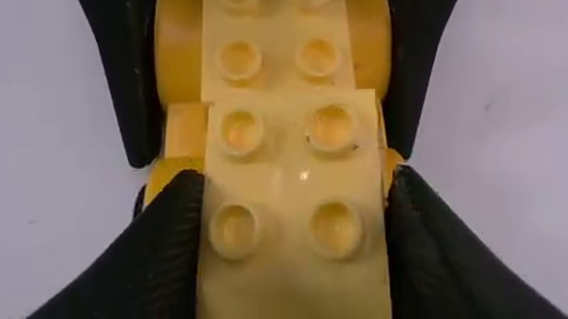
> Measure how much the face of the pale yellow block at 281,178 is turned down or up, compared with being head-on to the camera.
Up by 3 deg.
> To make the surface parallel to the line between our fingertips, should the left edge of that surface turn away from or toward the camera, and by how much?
Turn it away from the camera by 2 deg.
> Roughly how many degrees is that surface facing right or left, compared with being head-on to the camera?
0 deg.
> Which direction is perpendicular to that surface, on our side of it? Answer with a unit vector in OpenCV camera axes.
x=0.01, y=-0.09, z=-1.00
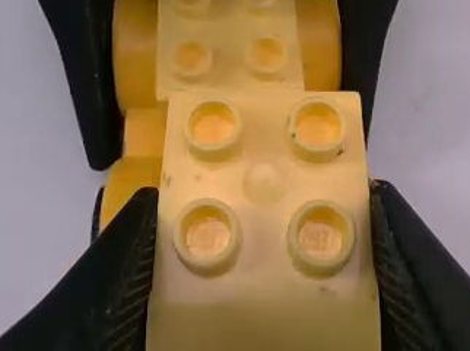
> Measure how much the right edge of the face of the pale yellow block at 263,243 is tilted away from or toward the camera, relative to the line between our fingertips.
Away from the camera by 2 deg.
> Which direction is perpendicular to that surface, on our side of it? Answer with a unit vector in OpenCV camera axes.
x=-0.01, y=-0.30, z=-0.96
